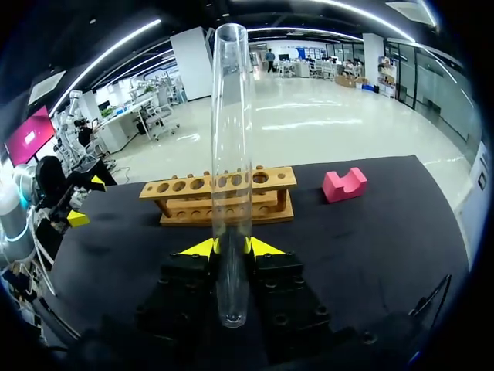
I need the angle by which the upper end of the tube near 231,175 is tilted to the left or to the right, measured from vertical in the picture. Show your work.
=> Ends: upper 232,24; lower 233,327
Result: 0 degrees
